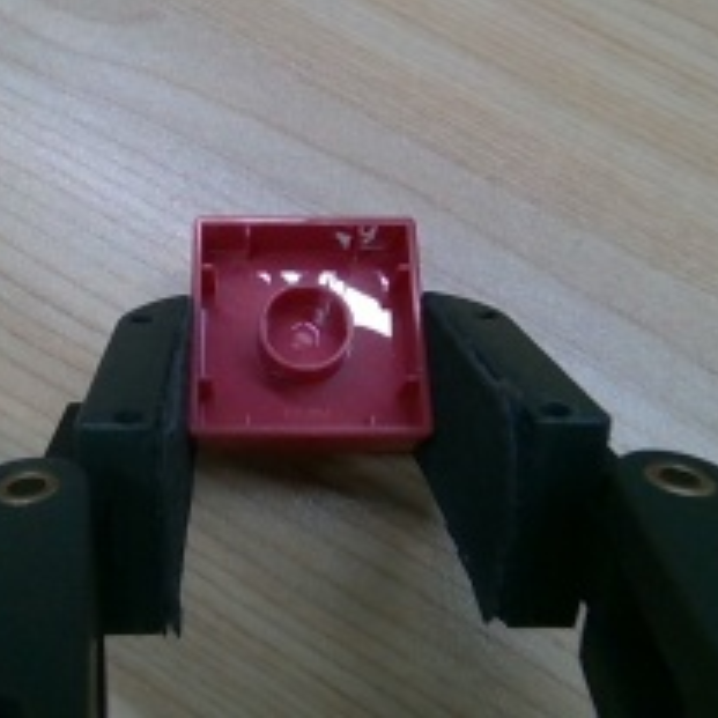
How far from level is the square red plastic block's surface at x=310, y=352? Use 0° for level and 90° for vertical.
2 degrees
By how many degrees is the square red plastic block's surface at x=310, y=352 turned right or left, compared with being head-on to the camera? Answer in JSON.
{"direction": "right", "degrees": 4}
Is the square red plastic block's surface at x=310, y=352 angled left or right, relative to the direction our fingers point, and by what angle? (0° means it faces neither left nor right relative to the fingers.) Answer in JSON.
{"direction": "left", "degrees": 2}
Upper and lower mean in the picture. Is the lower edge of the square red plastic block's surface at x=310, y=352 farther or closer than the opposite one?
Closer
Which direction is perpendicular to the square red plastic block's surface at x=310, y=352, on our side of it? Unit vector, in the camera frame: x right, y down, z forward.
[0.12, -0.30, -0.95]
